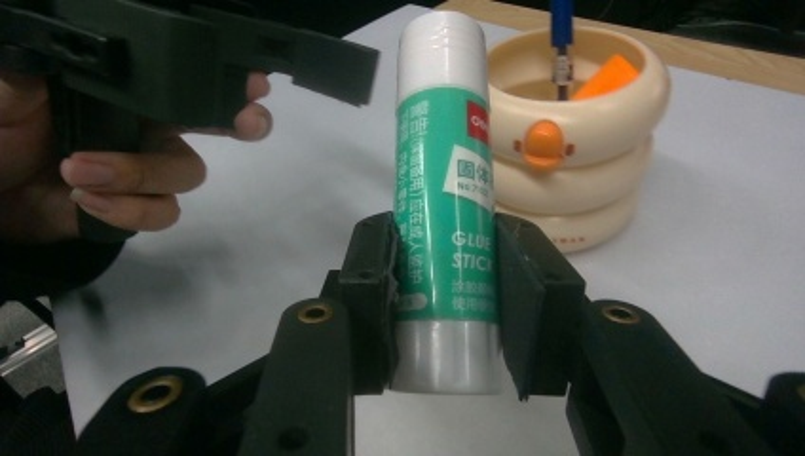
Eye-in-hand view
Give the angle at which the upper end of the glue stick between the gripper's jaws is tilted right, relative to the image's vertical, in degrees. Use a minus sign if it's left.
-1
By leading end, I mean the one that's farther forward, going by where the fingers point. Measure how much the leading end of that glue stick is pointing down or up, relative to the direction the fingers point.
52 deg up
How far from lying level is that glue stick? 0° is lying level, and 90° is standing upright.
22 deg
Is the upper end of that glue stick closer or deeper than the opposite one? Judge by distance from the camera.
Deeper
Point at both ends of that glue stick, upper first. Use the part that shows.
column 440, row 12 and column 448, row 393
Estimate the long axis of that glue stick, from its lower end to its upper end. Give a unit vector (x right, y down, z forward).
(0.02, -0.94, 0.34)
